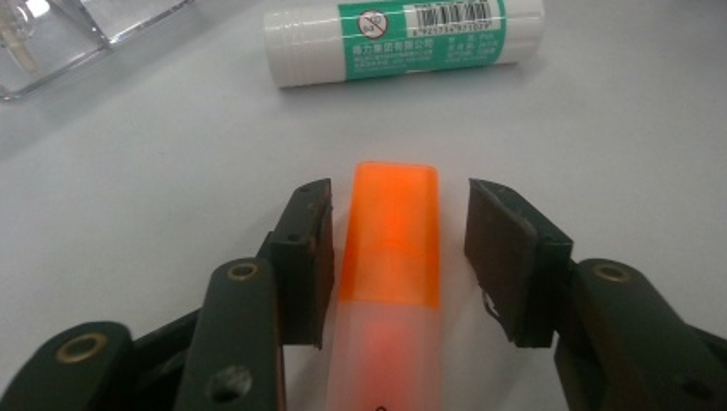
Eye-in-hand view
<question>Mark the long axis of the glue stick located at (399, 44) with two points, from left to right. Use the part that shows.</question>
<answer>(267, 53) and (541, 36)</answer>
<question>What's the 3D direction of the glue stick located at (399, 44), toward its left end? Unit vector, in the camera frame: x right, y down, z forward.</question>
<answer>x=-0.99, y=0.10, z=-0.08</answer>
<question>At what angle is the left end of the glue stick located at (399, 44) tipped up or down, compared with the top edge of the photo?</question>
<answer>4 deg down</answer>
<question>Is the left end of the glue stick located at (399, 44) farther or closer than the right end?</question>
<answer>Closer</answer>
